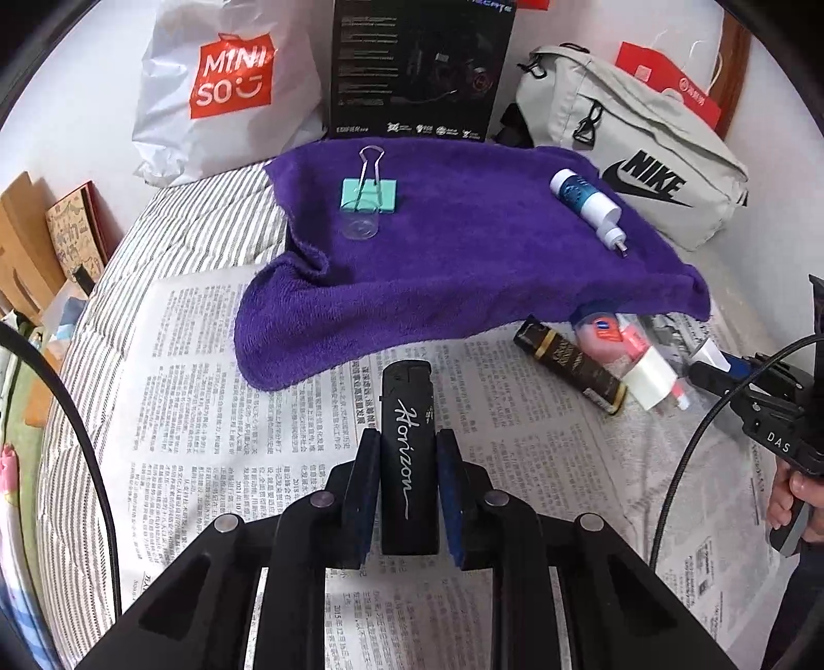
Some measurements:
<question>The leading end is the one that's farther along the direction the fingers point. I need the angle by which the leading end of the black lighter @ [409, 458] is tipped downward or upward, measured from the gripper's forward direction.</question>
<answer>46 degrees upward</answer>
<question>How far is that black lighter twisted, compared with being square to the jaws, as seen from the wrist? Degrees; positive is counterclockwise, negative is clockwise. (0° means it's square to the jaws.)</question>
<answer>1</answer>
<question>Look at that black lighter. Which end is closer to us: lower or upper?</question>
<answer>The lower end</answer>
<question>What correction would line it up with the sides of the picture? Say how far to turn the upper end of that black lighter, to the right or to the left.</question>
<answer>Turn it 1 degree to the right</answer>
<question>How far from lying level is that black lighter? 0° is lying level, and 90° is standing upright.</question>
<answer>4 degrees</answer>
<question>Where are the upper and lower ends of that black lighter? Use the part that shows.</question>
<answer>[407, 360] and [410, 555]</answer>
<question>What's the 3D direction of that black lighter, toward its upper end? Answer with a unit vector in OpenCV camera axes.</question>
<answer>(-0.02, -0.84, 0.55)</answer>
